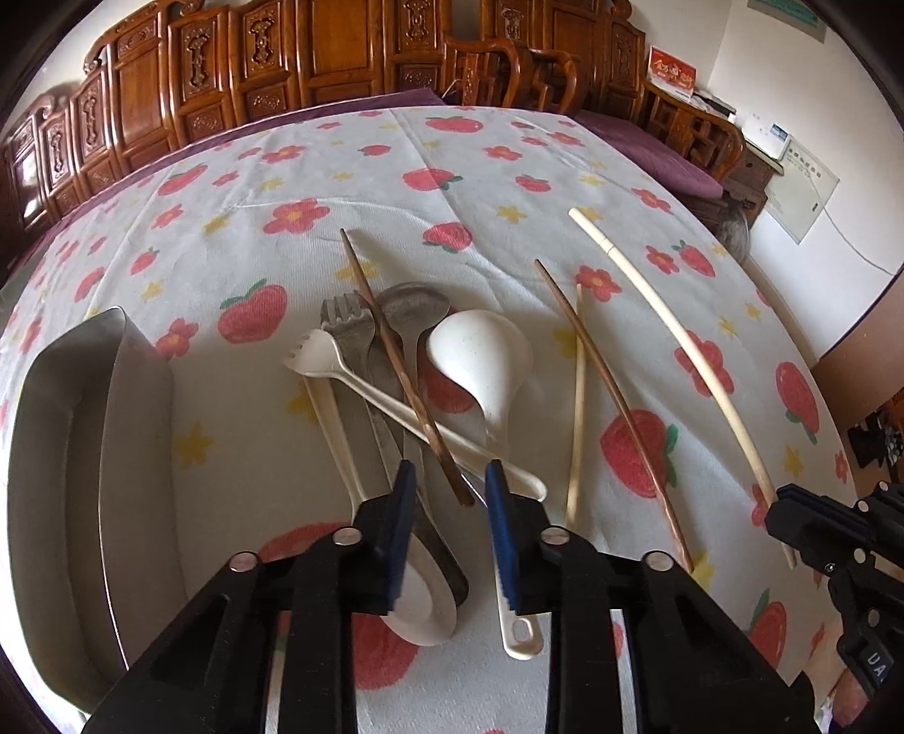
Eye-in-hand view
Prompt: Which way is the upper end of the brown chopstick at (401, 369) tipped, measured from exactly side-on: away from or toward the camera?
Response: Away.

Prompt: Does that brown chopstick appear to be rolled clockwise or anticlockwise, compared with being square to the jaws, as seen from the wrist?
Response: Anticlockwise.

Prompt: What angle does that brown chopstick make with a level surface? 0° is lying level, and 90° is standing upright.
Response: 4°.

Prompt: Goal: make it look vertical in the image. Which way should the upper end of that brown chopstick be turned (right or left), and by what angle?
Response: Turn it right by 25°.

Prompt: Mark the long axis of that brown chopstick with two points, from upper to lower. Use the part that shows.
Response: (339, 229) and (468, 507)

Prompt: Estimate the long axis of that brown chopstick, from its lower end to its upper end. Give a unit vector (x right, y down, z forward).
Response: [-0.43, -0.74, 0.51]

